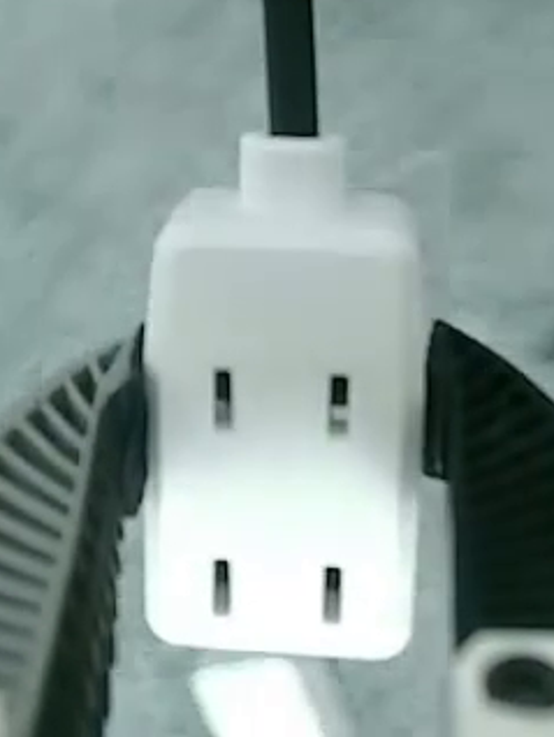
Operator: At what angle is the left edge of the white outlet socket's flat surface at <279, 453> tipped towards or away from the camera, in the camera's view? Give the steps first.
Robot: Normal (right, down, forward): x=-0.11, y=0.35, z=-0.93
Result: away from the camera by 7°
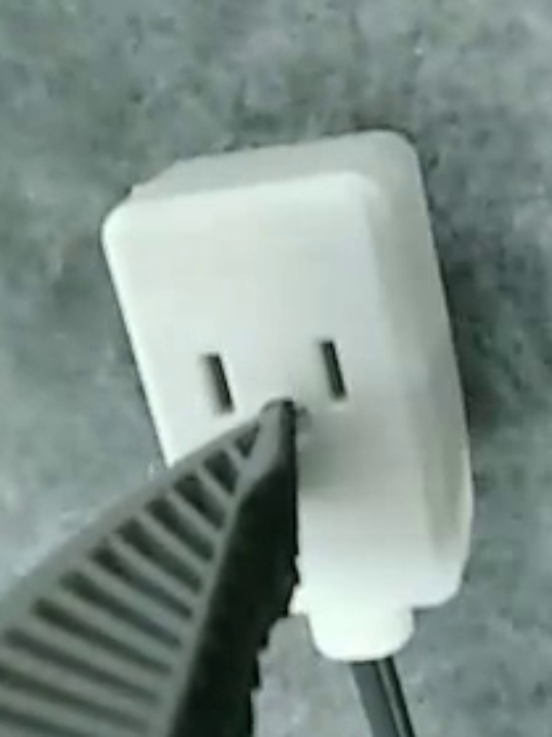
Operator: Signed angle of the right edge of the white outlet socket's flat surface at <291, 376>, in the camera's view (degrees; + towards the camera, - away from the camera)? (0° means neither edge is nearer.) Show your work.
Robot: Normal (right, down, forward): x=-0.23, y=0.46, z=-0.86
Result: 14
